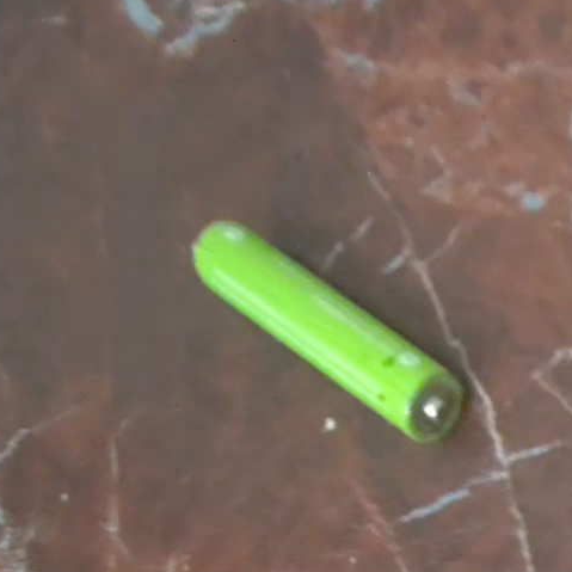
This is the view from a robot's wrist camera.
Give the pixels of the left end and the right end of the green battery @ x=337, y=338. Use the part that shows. x=196, y=237 and x=456, y=422
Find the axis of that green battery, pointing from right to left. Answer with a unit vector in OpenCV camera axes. [-0.58, -0.37, 0.73]
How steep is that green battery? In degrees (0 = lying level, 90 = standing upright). 0 deg
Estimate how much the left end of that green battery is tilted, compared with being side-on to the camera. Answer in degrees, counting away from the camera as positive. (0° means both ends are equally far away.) 44
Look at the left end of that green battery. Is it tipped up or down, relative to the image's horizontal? Up
